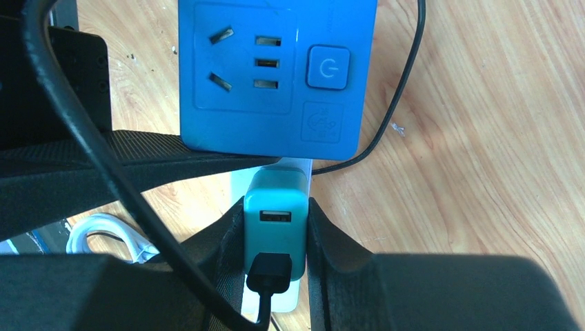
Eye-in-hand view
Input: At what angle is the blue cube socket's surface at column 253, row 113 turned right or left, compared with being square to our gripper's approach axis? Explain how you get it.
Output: Normal (right, down, forward): (-0.01, 0.28, -0.96)
Fingers: (0.00, -0.77, 0.64)
Result: 1 deg left.
